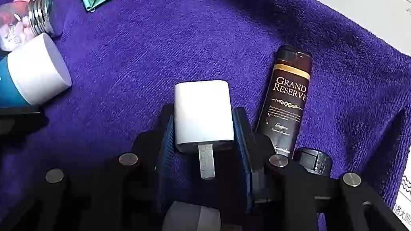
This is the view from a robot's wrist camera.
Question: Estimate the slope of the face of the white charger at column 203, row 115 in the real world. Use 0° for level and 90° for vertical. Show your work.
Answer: Normal (right, down, forward): x=0.02, y=-0.36, z=-0.93
Up: x=0.06, y=-0.32, z=-0.95
Result: 3°

